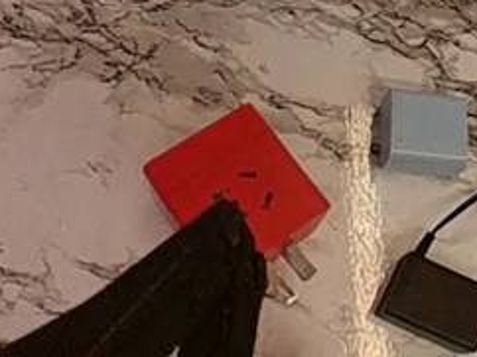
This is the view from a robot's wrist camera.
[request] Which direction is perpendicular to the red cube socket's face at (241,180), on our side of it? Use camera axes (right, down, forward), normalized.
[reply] [0.01, -0.29, -0.96]
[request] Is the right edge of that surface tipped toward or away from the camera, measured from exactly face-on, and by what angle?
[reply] Away by 1°
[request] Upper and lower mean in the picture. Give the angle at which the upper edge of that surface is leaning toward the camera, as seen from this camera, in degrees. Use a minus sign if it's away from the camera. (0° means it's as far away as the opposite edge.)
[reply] -17
